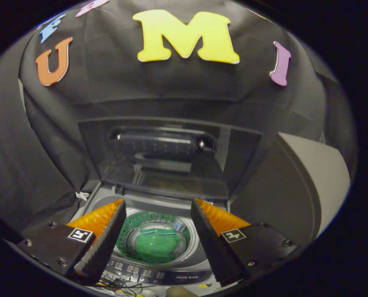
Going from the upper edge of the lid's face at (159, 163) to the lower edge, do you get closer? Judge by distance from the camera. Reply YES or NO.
NO
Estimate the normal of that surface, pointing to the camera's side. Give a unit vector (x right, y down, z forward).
[-0.06, 0.54, -0.84]
